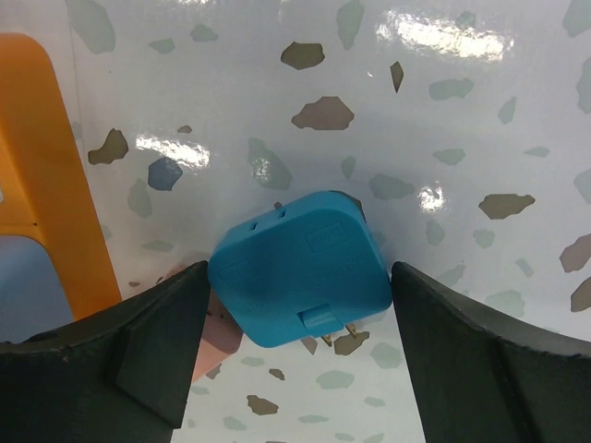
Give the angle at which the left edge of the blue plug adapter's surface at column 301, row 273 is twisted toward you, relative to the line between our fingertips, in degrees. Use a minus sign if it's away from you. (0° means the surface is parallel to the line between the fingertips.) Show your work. Normal (right, down, forward): [-0.07, 0.45, -0.89]
Line between the fingertips: [1.00, 0.00, -0.02]
Result: -3
